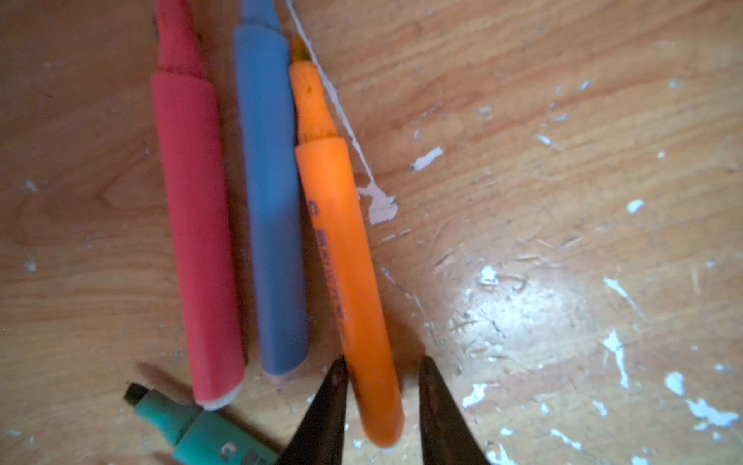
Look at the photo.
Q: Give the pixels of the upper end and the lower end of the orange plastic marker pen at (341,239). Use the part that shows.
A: (295,39) and (390,446)
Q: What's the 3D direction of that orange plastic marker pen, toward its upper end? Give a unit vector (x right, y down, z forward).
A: [-0.23, -0.96, -0.14]
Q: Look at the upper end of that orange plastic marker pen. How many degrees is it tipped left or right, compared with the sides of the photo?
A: 13° left
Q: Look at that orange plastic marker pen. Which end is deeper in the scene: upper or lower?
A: the lower end
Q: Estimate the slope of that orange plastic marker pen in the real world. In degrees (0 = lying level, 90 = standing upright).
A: 4°
